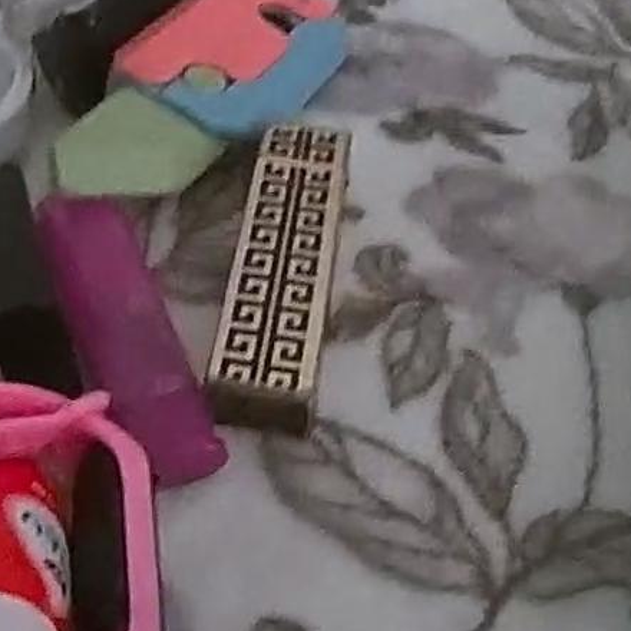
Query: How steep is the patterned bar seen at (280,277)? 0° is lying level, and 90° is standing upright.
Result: 0 deg
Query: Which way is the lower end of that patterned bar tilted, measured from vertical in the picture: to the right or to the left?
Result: left
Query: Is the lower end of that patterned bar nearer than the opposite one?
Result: yes
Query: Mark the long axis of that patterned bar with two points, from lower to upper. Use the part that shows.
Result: (256,431) and (302,123)
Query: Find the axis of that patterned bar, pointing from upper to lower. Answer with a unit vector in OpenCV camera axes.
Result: (-0.10, 0.76, -0.64)
